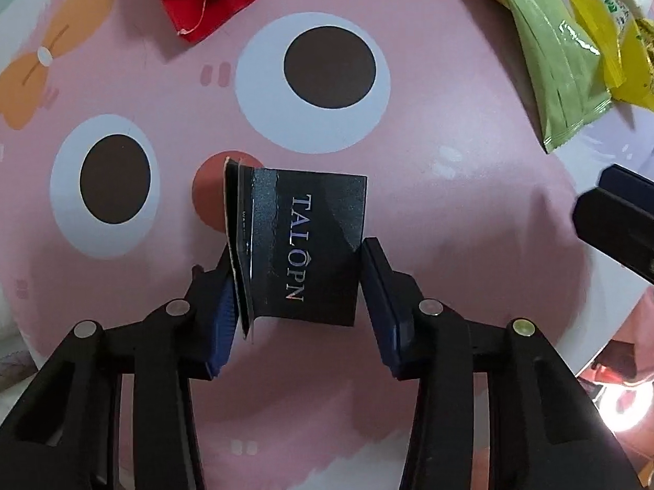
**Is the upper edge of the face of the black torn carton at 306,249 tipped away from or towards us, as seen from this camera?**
Towards

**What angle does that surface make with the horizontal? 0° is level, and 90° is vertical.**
7°

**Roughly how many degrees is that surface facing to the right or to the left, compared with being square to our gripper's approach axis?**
2° left

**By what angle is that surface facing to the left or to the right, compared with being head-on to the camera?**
0°

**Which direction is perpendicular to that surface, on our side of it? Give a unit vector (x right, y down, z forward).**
x=0.06, y=0.22, z=-0.97

